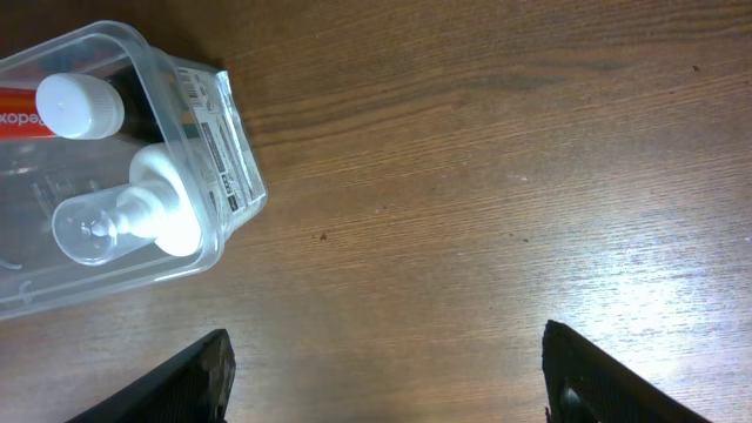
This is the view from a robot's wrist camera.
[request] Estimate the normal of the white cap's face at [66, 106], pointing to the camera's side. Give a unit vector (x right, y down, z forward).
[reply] [-0.07, 0.26, -0.96]
